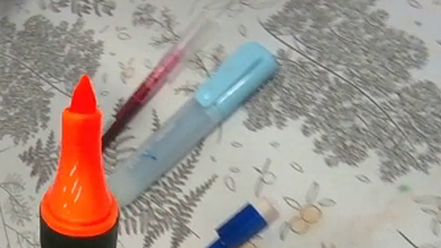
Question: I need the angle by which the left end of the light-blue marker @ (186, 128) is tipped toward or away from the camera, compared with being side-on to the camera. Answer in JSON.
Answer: {"direction": "none", "degrees": 0}

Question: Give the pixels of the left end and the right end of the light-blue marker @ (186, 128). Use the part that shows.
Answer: (113, 197) and (268, 50)

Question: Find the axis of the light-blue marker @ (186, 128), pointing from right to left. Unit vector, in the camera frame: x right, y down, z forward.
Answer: (-0.74, 0.67, -0.05)

